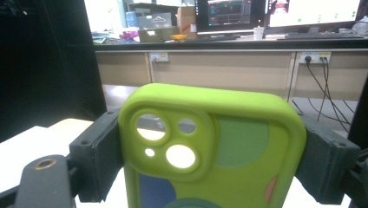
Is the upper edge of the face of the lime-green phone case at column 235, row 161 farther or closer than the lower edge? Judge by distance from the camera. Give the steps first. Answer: Normal (right, down, forward): x=-0.12, y=0.30, z=-0.95
Result: Closer.
